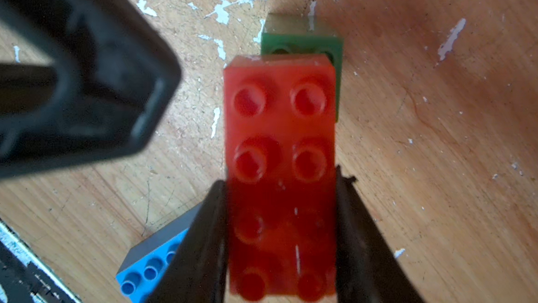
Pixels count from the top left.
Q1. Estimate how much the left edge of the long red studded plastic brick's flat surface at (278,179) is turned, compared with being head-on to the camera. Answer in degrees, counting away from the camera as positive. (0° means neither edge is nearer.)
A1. 2

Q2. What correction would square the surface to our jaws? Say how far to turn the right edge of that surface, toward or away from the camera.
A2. 0°.

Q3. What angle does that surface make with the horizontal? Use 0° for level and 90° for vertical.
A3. 5°.

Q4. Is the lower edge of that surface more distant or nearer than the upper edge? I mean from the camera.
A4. More distant.

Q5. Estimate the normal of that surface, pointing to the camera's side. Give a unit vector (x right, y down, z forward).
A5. x=-0.05, y=0.38, z=-0.93

